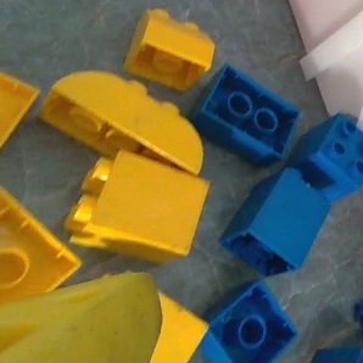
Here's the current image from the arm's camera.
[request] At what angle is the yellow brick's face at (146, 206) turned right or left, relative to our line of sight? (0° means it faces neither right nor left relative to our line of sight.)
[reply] Right by 16°
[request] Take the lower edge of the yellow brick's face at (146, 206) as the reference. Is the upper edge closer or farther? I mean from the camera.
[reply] Farther
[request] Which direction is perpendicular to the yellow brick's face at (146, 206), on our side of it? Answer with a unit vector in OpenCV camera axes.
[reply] [0.32, -0.24, -0.92]
